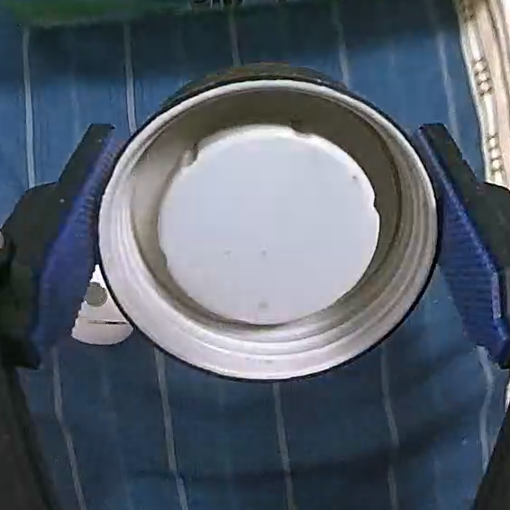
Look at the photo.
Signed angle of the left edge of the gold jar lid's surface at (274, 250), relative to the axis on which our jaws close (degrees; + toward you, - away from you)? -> 1
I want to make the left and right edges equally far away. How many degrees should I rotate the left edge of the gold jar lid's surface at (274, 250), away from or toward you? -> Turn it away from me by 3°
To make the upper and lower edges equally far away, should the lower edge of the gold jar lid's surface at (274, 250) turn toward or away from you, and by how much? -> Turn it toward me by 12°
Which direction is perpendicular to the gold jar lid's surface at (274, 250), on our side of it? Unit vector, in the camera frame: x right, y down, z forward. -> (0.02, 0.21, -0.98)
